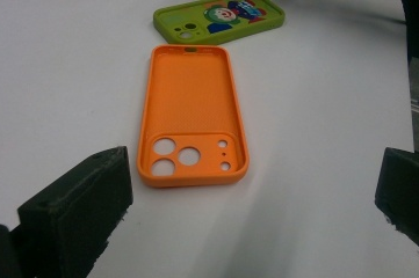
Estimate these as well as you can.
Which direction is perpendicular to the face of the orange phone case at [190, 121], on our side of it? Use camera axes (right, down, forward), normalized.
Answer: [0.03, -0.61, -0.79]
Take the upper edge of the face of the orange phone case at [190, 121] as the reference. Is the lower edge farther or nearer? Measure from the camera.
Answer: Nearer
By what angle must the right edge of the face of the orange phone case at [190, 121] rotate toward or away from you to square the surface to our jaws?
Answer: Turn it 5° toward me
